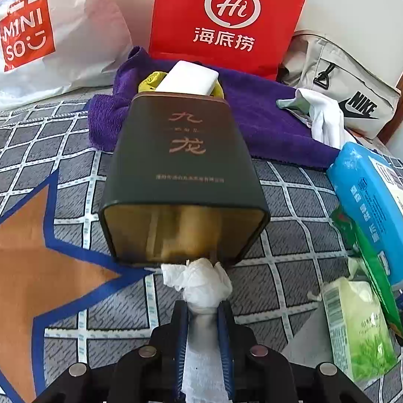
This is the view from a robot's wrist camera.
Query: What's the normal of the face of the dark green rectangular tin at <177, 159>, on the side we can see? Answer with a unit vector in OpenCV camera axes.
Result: (0.17, -0.64, -0.75)
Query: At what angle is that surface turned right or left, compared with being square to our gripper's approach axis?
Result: right by 12°
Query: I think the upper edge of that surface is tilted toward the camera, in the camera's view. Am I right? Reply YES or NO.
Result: NO
